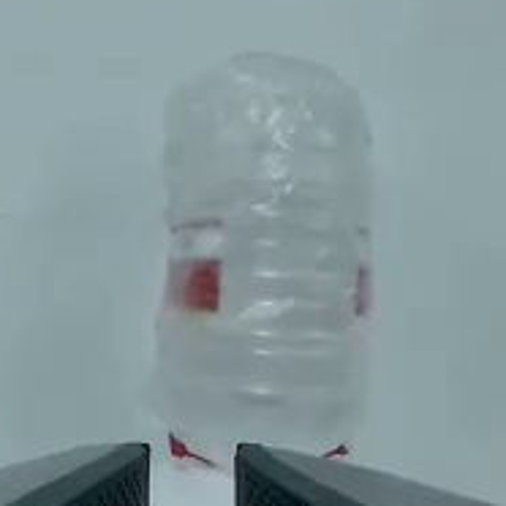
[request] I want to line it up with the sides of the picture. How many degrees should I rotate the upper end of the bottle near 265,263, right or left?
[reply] Turn it 1 deg left
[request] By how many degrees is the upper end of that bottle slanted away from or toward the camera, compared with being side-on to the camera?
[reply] 1 deg away
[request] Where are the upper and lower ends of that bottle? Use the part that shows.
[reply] 263,56 and 257,472
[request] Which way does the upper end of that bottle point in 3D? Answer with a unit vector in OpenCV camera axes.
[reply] (0.01, -1.00, 0.04)
